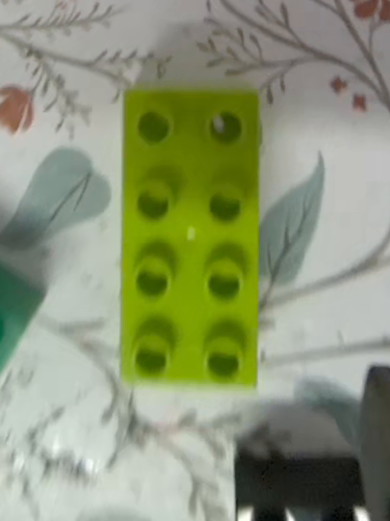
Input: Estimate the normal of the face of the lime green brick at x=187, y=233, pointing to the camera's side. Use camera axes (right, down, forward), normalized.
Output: x=0.01, y=0.31, z=-0.95
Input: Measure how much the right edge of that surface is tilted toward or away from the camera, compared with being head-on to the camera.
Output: 0°
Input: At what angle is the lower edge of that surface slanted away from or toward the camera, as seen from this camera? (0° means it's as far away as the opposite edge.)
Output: 16° away from the camera
